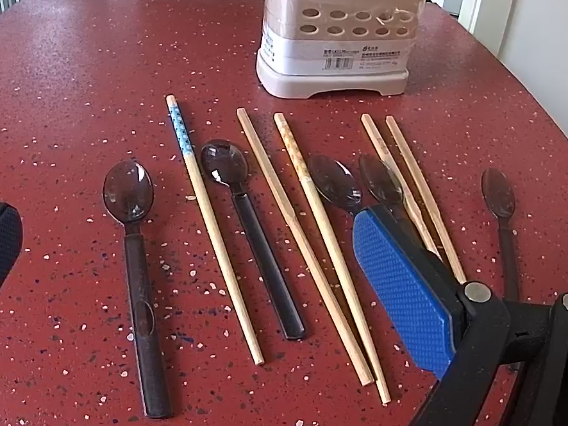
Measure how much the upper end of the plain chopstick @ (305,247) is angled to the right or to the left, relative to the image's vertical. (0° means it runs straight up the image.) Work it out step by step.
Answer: Ends: upper (237,109); lower (367,384)
Result: 25 degrees to the left
